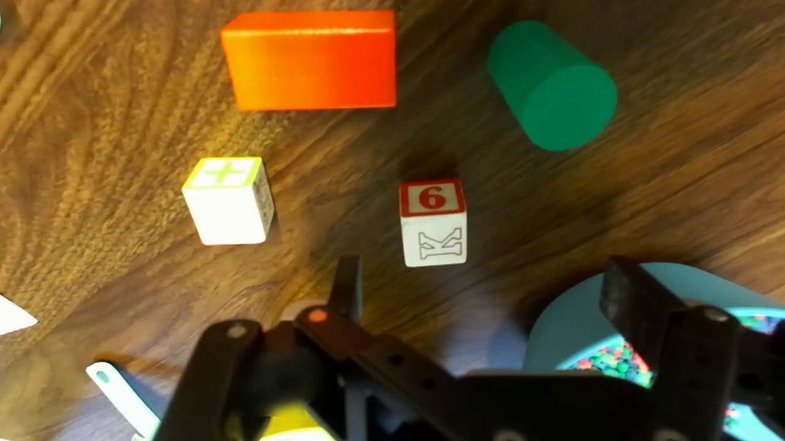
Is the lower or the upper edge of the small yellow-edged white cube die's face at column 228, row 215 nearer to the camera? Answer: Upper
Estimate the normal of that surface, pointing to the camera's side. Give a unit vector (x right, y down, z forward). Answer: [0.06, 0.59, -0.81]
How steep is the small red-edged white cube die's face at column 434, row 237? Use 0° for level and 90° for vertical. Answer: 2 degrees
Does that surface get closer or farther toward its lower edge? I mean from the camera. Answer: Farther
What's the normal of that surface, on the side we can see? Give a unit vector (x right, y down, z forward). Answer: [0.02, 0.62, -0.78]
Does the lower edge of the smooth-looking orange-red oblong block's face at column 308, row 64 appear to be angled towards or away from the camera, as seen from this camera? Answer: Away
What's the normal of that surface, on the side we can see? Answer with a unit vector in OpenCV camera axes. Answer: [0.02, 0.60, -0.80]
